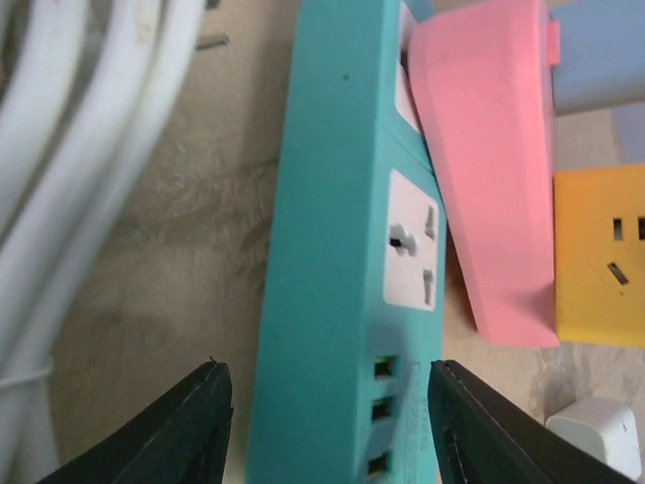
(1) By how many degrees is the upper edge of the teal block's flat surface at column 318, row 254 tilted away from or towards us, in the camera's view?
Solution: away by 13 degrees
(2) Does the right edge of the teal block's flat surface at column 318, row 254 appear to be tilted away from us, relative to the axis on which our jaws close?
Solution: no
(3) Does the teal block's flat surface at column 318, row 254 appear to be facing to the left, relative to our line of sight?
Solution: yes
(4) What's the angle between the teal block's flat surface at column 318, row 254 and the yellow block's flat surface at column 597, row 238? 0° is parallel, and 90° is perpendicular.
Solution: 2 degrees
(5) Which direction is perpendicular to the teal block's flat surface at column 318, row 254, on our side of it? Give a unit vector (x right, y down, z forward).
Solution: (-0.51, -0.22, -0.83)
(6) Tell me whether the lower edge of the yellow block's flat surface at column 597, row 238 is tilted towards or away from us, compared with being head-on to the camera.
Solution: towards
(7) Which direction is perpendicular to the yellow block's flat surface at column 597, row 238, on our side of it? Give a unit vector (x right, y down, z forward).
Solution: (-0.48, -0.20, -0.85)
